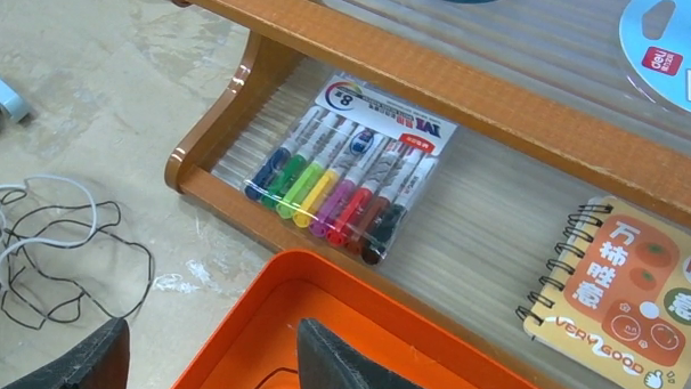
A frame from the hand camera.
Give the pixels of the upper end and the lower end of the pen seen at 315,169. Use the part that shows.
352,120 and 279,215
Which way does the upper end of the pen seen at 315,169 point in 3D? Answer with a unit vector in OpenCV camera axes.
x=0.49, y=-0.69, z=0.54
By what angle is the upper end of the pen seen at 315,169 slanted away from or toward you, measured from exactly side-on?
Away from me by 33 degrees.
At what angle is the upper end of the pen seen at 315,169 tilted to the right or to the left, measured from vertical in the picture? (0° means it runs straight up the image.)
To the right by 38 degrees.
